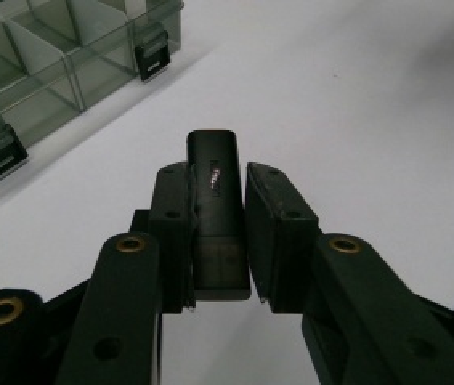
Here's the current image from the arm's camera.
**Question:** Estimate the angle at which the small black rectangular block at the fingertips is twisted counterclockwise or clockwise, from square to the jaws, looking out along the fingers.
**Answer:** CCW by 4 degrees.

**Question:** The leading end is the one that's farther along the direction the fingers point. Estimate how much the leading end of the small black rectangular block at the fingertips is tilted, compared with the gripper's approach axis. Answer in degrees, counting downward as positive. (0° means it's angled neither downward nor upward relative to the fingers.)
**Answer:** -46

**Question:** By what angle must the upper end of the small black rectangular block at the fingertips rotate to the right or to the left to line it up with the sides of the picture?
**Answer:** Turn it right by 5 degrees.

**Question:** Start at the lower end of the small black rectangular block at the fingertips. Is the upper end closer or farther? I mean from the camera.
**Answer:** Farther.

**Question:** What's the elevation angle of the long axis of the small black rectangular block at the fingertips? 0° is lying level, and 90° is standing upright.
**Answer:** 9 degrees.

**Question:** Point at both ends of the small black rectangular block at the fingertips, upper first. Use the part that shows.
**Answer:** [210, 129] and [224, 300]

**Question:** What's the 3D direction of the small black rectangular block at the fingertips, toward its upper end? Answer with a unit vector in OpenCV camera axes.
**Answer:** x=-0.09, y=-0.89, z=0.44

